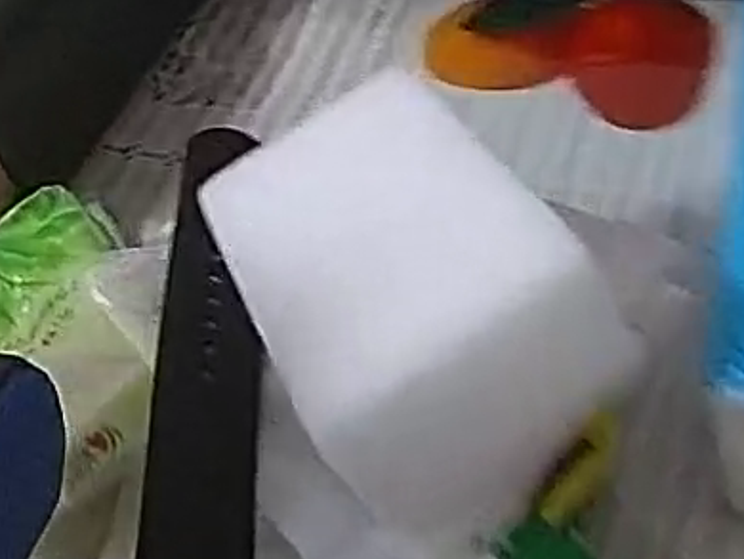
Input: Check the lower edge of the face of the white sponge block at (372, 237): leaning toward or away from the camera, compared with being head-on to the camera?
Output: Toward
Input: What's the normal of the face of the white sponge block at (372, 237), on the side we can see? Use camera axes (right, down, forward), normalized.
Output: x=-0.47, y=-0.62, z=-0.63
